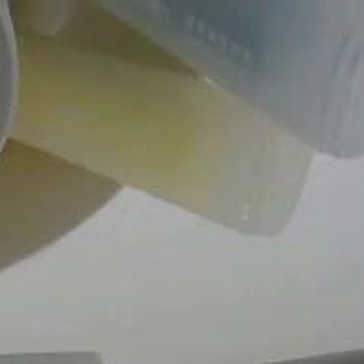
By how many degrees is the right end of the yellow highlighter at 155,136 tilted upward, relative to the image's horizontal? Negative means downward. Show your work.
Ends: right 298,200; left 8,72
Result: -24
